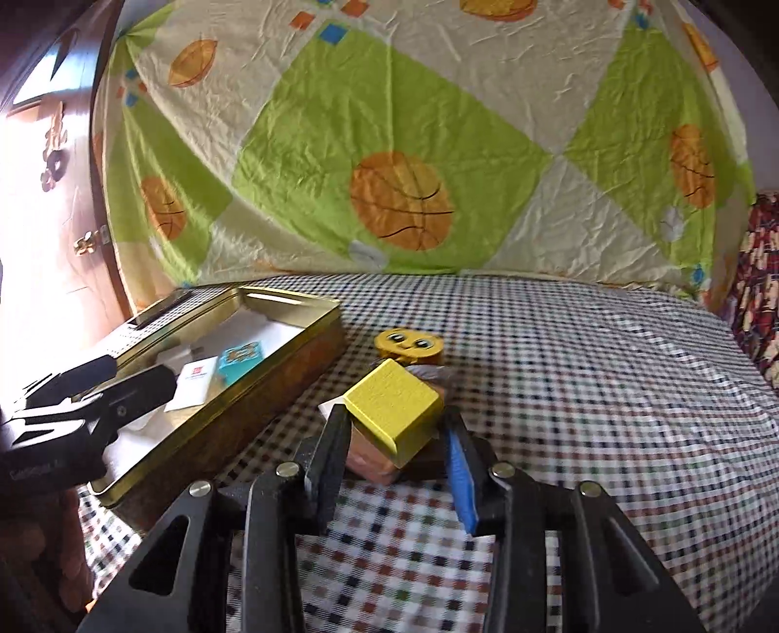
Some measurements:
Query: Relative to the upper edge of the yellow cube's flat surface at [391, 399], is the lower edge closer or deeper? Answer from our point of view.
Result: closer
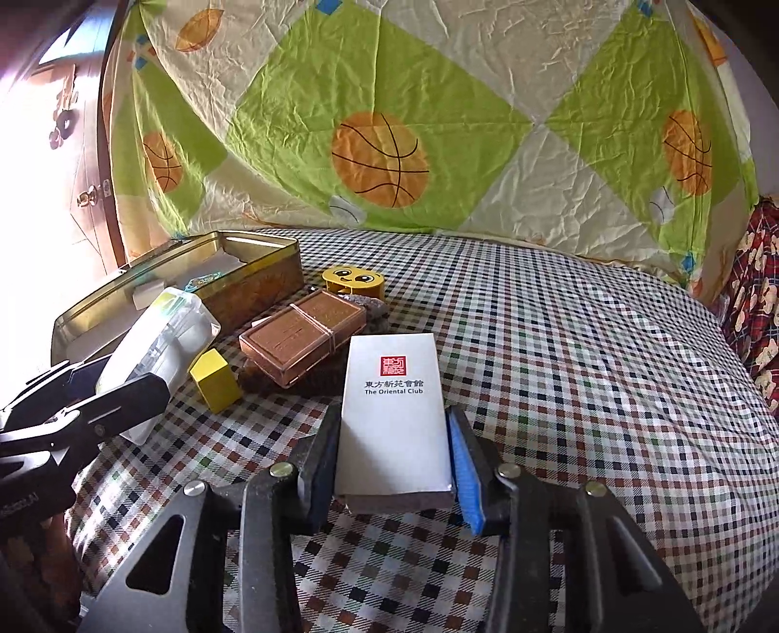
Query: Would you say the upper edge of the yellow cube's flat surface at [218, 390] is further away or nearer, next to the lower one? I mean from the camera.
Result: nearer
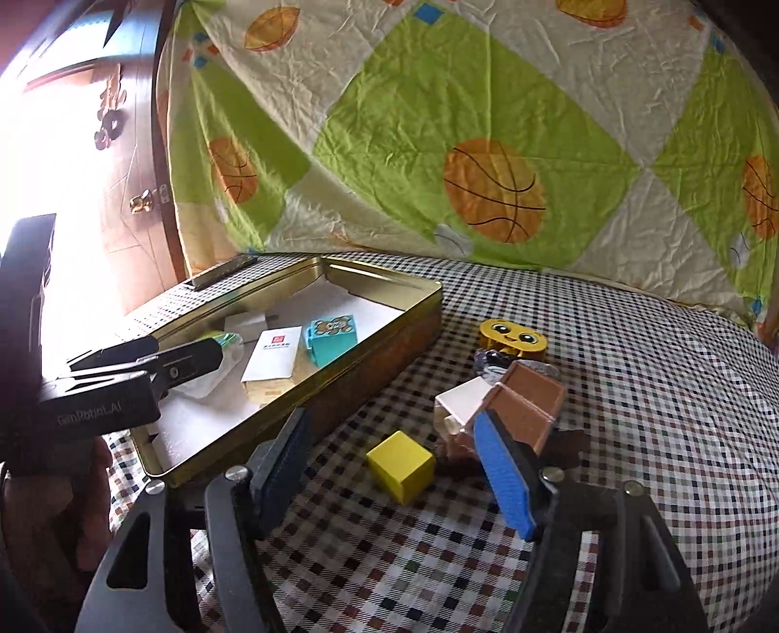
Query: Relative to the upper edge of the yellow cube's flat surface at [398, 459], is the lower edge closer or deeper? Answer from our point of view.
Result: closer
